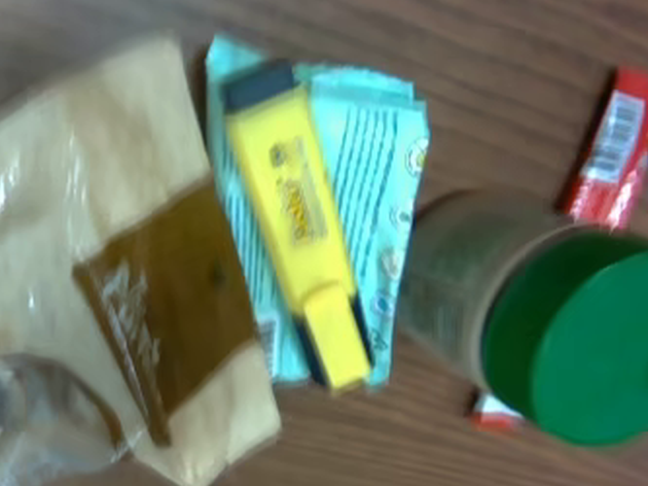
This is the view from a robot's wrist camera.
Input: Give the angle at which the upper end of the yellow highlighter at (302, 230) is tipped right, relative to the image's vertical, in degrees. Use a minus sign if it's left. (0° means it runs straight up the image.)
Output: -17
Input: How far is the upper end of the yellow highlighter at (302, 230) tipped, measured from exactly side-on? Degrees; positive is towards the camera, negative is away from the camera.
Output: 25
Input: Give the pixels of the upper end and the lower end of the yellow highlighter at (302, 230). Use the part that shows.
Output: (252, 70) and (349, 387)
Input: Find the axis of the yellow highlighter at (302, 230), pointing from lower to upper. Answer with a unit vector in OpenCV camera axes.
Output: x=-0.26, y=-0.87, z=-0.42
